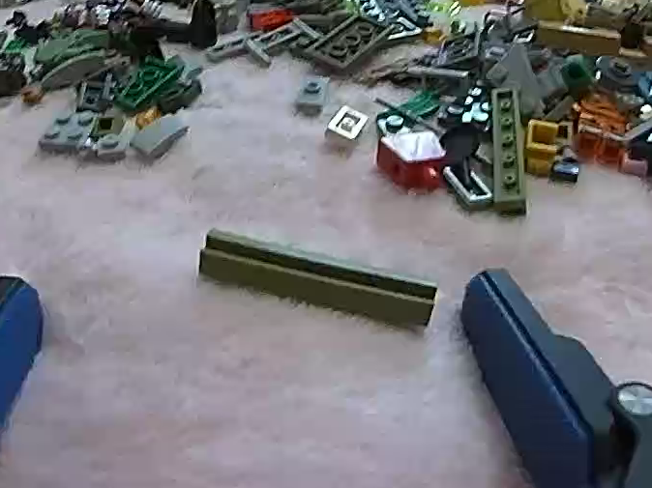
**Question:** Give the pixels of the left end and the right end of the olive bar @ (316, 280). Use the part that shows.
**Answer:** (201, 247) and (433, 310)

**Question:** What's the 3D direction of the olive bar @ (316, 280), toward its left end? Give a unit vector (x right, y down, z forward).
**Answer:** (-0.95, -0.25, 0.19)

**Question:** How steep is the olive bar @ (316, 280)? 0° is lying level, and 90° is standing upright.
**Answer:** 2°

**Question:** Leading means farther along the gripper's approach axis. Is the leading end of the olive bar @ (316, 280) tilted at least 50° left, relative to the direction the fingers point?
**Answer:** yes

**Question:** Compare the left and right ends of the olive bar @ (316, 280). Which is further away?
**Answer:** the left end

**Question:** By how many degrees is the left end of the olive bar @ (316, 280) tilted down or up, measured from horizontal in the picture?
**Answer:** 15° up

